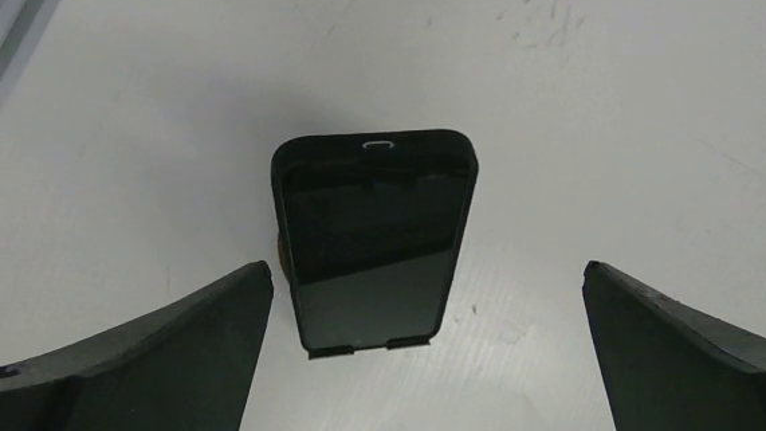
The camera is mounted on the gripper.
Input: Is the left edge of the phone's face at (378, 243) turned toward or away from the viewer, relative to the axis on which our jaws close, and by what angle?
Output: toward the viewer by 11°
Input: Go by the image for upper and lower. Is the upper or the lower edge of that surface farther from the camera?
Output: the lower edge
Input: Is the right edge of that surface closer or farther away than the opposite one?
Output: farther away
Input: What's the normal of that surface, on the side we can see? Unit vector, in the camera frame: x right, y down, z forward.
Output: (0.13, 0.76, -0.64)
